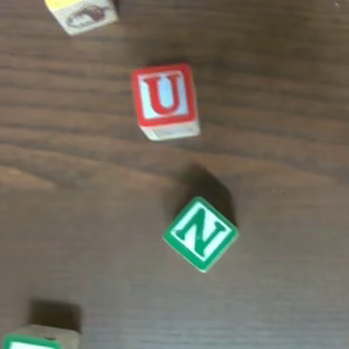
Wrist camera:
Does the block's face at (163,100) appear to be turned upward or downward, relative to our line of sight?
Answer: Up.
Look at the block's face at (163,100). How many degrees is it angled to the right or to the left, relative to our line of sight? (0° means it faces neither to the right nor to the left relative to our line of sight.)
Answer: Left by 9 deg.
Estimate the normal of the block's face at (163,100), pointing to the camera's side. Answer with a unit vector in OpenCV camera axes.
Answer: [-0.14, -0.12, -0.98]
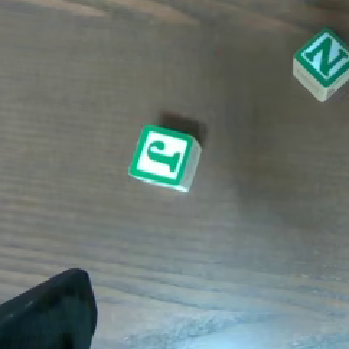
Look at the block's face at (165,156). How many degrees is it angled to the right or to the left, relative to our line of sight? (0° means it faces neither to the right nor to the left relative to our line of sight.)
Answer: Left by 13 deg.
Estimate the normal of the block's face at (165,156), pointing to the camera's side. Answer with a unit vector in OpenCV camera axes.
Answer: [-0.20, -0.12, -0.97]
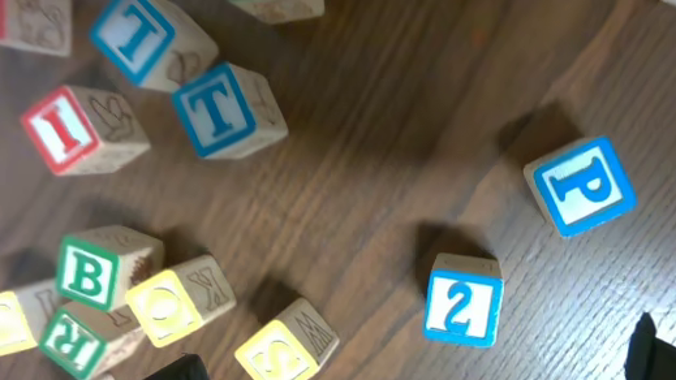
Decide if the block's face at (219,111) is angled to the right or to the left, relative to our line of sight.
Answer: Left.
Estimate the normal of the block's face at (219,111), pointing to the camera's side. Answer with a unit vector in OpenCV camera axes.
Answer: [-0.29, 0.07, -0.95]
